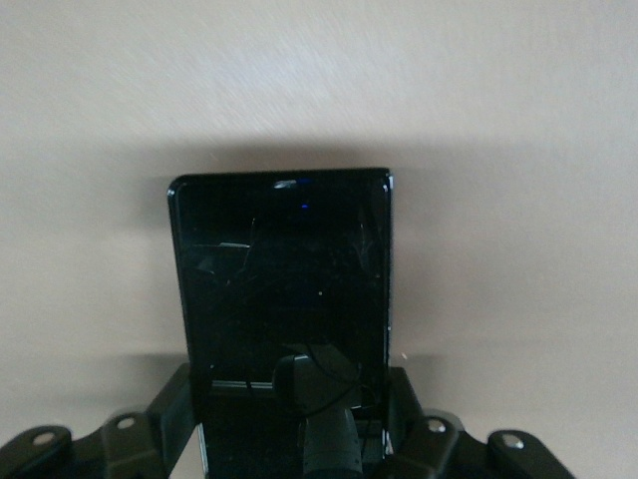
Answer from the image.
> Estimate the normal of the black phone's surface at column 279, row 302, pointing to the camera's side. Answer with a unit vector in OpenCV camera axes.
(-0.03, 0.24, -0.97)
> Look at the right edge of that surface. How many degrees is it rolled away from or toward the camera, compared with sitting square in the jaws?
2° toward the camera
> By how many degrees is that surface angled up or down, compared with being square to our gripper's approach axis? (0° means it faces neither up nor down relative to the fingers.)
7° down
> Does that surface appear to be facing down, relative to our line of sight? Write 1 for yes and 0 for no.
1
